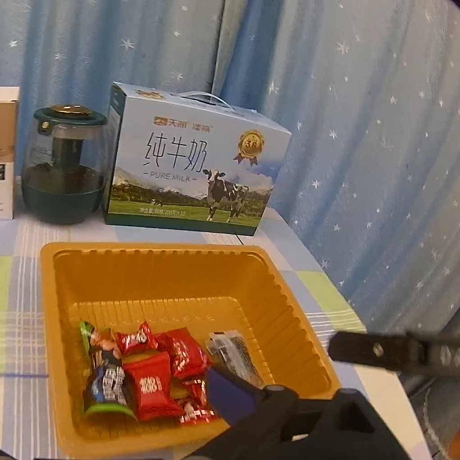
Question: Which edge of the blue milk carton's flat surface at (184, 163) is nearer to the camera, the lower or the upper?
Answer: Upper

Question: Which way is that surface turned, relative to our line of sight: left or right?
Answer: Right

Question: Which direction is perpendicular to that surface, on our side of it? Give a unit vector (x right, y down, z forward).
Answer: x=0.40, y=0.53, z=-0.75

